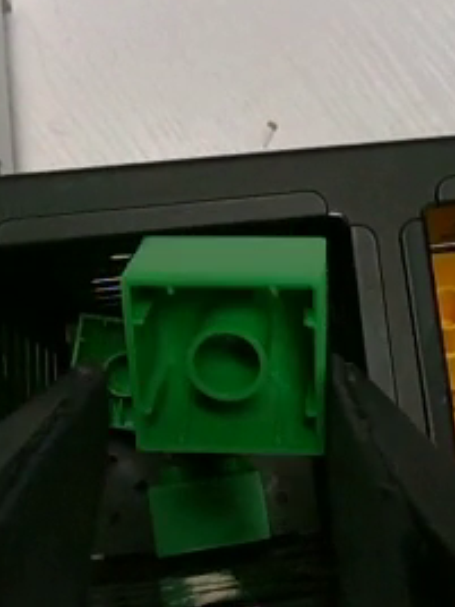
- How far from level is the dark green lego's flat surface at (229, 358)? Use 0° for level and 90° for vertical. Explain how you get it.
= Normal (right, down, forward): (-0.06, 0.04, -1.00)
Up: (0.02, -0.17, -0.99)
Result: 13°
